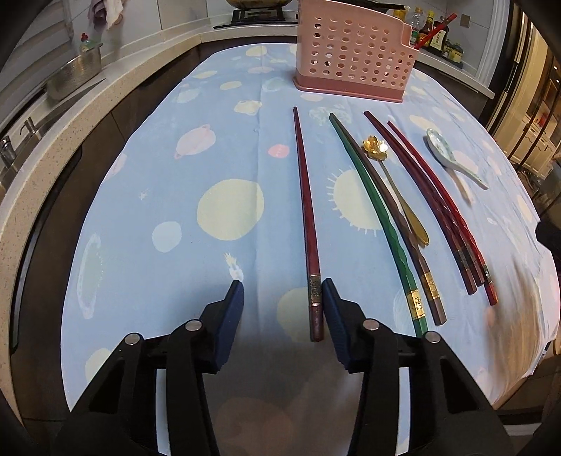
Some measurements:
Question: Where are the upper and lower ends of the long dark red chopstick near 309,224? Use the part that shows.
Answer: 294,106 and 317,341

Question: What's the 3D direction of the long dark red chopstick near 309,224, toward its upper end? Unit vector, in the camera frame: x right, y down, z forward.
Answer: x=-0.01, y=-0.86, z=0.51

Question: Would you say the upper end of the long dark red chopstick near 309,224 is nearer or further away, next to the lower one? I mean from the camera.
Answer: further away

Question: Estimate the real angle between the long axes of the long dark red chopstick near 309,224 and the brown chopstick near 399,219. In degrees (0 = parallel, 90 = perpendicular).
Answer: 12°

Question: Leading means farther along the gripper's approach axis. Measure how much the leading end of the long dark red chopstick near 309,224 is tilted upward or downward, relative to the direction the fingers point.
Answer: 44° up

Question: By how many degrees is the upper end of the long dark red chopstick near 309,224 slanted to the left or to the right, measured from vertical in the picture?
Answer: 6° left

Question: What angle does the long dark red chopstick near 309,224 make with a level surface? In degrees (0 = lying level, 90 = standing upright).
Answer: 1°

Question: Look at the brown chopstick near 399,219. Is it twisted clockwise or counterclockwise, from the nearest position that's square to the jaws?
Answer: CCW

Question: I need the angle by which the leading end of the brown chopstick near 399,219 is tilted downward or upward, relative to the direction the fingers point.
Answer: 45° up

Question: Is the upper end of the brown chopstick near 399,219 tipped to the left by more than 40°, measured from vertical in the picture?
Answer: nope

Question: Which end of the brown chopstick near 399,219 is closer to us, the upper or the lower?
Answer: lower

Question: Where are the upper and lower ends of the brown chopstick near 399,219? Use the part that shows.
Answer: 338,122 and 441,324

